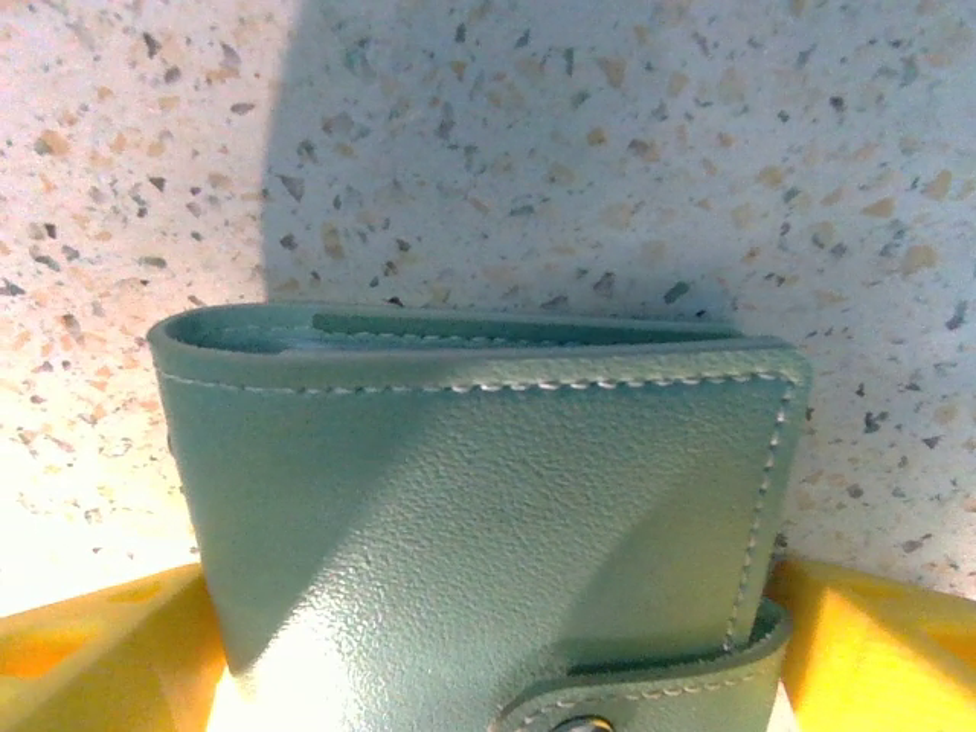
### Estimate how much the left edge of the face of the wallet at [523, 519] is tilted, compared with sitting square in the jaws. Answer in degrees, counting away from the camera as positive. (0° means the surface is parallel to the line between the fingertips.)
-5

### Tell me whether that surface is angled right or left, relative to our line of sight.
right

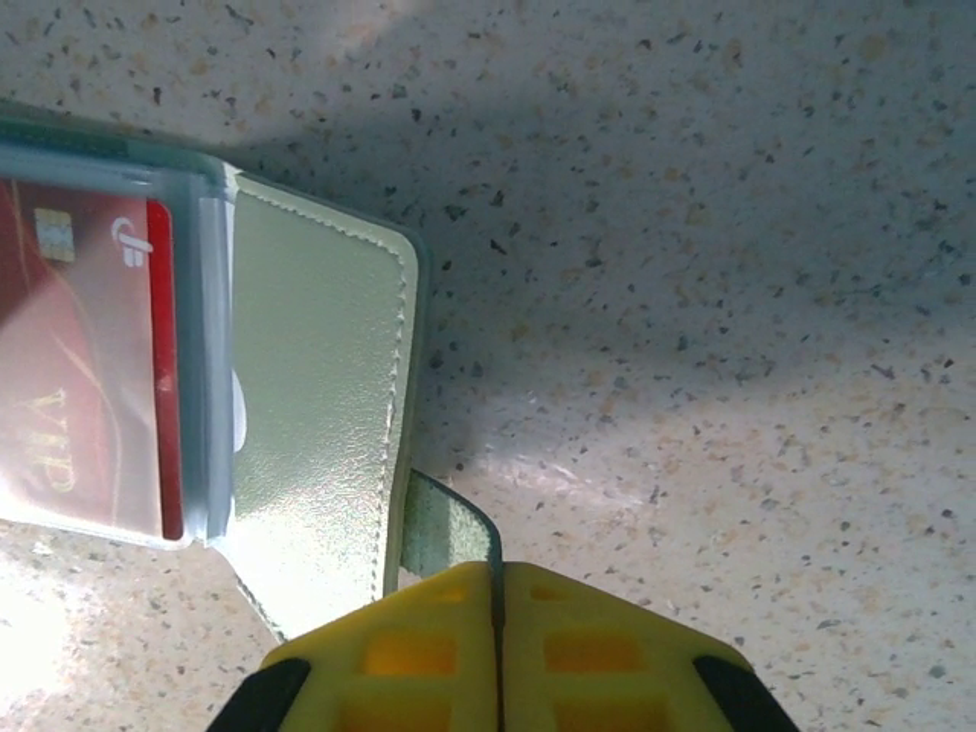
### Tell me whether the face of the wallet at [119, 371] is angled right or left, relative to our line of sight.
left

